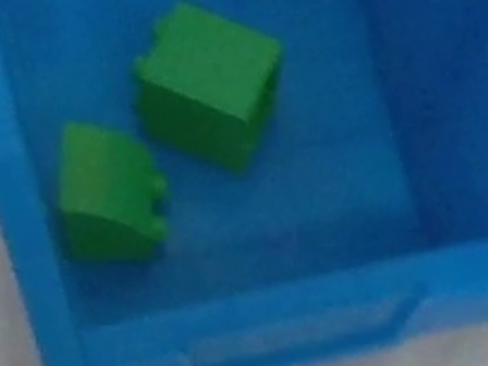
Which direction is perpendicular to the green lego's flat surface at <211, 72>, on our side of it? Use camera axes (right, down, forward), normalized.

(0.05, -0.45, -0.89)

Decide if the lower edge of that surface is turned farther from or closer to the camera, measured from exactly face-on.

closer to the camera

